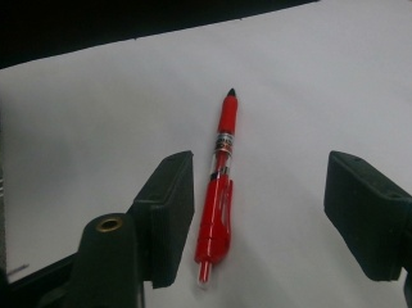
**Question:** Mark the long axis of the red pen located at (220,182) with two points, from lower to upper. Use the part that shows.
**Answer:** (208,283) and (231,88)

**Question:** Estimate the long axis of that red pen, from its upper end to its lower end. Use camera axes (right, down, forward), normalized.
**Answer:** (-0.13, 0.73, -0.67)

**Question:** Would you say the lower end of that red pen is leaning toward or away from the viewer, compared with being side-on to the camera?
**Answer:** toward

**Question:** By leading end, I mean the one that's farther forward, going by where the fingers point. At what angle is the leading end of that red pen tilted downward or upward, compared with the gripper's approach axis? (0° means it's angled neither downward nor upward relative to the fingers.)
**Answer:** up by 29 degrees

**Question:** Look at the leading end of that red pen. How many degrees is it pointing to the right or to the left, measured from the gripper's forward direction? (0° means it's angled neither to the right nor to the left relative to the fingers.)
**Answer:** right by 4 degrees

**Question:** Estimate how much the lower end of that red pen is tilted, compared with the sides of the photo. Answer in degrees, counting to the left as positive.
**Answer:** 7

